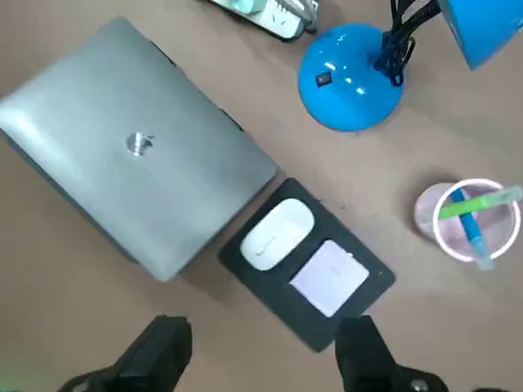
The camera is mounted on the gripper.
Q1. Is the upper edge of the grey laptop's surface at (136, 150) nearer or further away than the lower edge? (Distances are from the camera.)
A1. Further away.

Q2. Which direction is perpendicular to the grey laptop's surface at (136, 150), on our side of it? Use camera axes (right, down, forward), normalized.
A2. [0.06, -0.20, -0.98]

